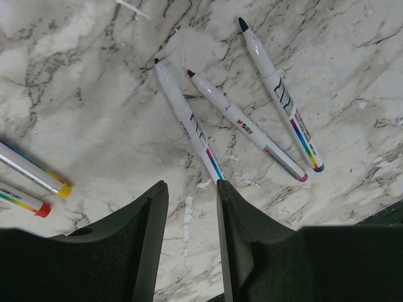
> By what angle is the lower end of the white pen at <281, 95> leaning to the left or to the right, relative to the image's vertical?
28° right
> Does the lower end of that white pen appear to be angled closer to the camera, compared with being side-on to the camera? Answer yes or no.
no
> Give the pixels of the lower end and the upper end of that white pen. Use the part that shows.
<321, 171> and <239, 18>
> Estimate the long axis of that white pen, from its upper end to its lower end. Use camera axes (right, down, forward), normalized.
(0.58, 0.62, 0.53)
